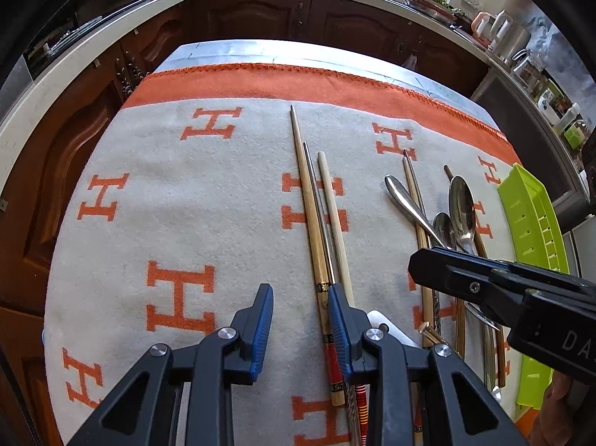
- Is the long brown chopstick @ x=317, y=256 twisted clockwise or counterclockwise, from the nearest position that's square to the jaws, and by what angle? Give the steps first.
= Ends: upper x=292, y=105; lower x=336, y=406
Axis, lower to upper (right, down, forward): (-0.12, -0.91, 0.40)
Fingers: (-0.02, -0.22, 0.98)
Result: CCW by 8°.
